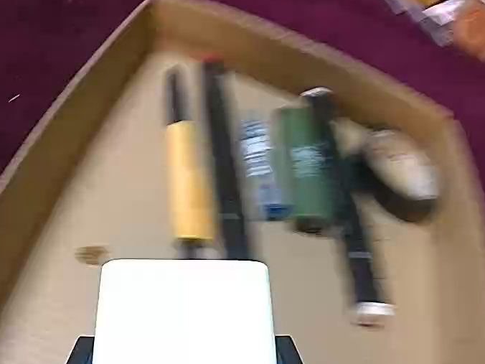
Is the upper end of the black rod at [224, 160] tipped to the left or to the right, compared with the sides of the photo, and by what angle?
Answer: left by 7 deg
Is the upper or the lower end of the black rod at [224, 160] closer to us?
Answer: lower
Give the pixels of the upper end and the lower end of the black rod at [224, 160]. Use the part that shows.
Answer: [209, 59] and [236, 262]
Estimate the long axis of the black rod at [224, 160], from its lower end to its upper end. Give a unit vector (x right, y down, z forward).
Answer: x=-0.12, y=-0.79, z=0.60
